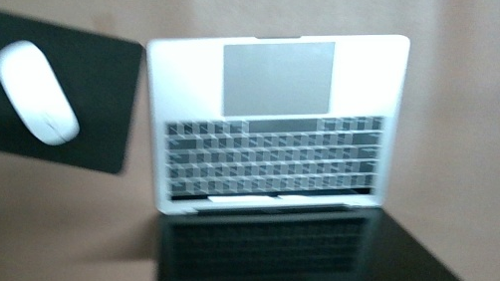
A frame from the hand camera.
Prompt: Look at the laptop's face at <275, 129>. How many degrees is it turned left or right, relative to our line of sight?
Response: right by 15°

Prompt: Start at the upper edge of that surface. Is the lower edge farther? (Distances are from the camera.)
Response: yes

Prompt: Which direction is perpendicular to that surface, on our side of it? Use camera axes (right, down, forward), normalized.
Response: [0.19, 0.18, -0.96]

